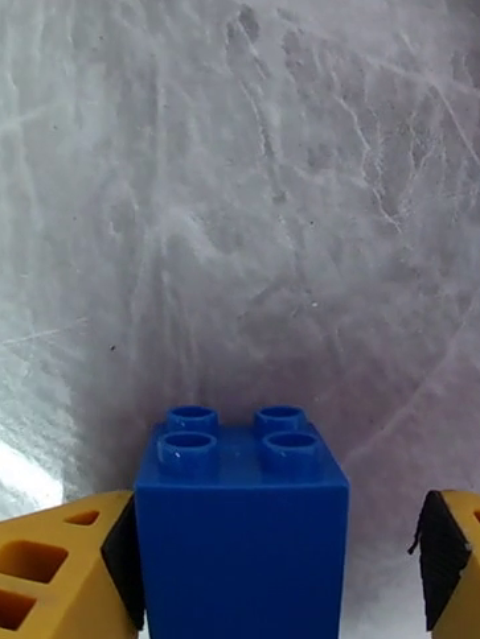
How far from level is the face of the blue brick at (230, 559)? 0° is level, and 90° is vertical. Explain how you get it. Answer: Normal (right, down, forward): [-0.03, 0.07, -1.00]
Up: [0.04, 0.12, -0.99]
Result: 5 deg
